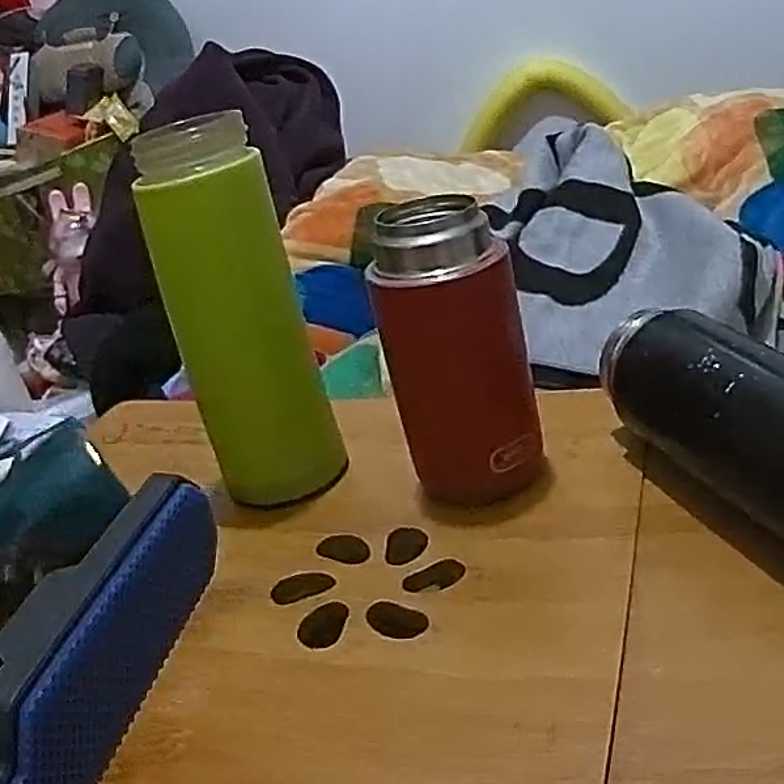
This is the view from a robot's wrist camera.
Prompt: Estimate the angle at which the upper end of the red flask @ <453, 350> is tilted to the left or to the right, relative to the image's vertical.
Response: 13° left

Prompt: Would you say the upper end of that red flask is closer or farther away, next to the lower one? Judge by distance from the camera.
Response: closer

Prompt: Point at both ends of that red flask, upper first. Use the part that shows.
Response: <418, 194> and <491, 506>

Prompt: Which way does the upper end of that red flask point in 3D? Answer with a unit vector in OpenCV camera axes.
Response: (-0.24, -0.89, -0.39)

